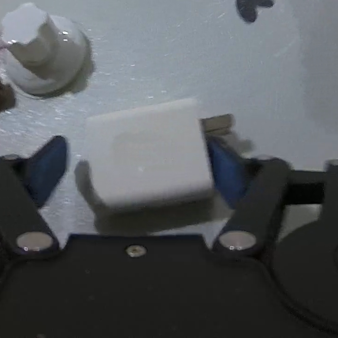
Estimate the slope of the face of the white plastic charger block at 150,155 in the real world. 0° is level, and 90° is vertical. 1°.
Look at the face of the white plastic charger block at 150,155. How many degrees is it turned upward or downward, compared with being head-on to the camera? Up by 12°.
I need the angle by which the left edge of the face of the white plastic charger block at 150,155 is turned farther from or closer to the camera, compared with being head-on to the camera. Farther by 8°.
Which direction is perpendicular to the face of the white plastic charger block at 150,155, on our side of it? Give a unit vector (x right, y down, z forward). [-0.08, -0.18, -0.98]
